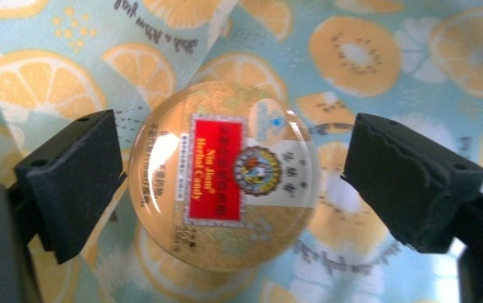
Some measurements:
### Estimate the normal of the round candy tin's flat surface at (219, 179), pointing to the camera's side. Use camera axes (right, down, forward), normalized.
[0.16, -0.27, -0.95]

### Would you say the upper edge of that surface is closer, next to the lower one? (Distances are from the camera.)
No.

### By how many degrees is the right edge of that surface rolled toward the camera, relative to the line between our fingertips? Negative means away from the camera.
-4

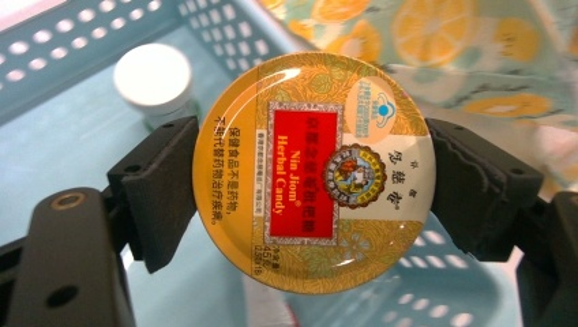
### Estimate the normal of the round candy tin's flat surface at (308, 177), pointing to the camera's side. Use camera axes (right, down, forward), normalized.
[0.01, 0.03, -1.00]

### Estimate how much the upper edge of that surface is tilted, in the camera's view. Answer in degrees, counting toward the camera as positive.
4

